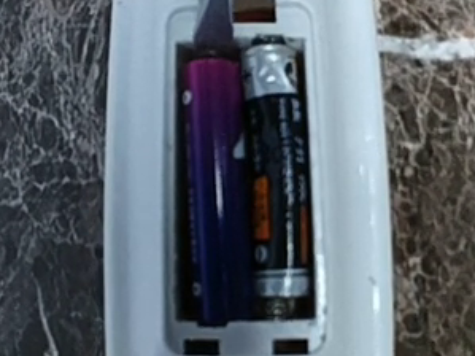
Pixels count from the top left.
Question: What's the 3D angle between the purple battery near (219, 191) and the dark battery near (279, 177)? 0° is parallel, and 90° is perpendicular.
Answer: 1°

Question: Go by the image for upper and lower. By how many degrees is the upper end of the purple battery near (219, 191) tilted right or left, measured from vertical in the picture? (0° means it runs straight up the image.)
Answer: Left by 3°

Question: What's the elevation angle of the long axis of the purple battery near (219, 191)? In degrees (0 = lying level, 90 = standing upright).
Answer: 10°

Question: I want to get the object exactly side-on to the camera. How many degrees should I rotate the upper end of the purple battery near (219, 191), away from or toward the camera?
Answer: Turn it toward the camera by 7°

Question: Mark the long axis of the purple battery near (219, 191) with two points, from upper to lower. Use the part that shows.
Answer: (212, 57) and (226, 324)

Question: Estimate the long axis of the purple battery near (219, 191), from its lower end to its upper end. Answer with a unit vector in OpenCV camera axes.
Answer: x=-0.06, y=-0.99, z=0.14

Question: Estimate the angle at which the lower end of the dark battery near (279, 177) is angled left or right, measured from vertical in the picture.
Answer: Right by 3°

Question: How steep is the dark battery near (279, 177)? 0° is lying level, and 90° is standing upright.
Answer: 10°

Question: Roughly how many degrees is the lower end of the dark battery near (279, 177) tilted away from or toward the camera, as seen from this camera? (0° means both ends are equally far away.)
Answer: Toward the camera by 8°

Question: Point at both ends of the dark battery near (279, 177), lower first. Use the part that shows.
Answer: (285, 318) and (272, 36)

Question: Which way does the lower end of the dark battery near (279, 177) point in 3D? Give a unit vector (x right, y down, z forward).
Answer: x=0.04, y=0.99, z=-0.13

